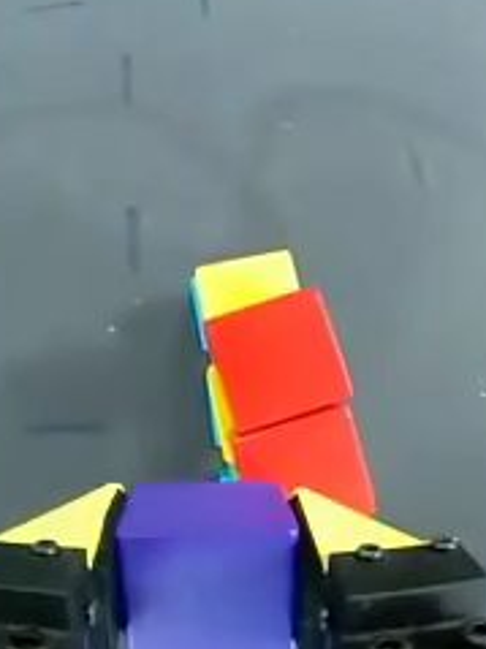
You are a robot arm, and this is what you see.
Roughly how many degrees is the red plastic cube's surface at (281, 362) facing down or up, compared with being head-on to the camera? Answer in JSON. {"direction": "up", "degrees": 6}
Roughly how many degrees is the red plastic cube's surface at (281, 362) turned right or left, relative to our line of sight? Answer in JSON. {"direction": "right", "degrees": 5}
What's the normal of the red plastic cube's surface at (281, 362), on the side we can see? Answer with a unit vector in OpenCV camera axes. (0.02, -0.16, -0.99)
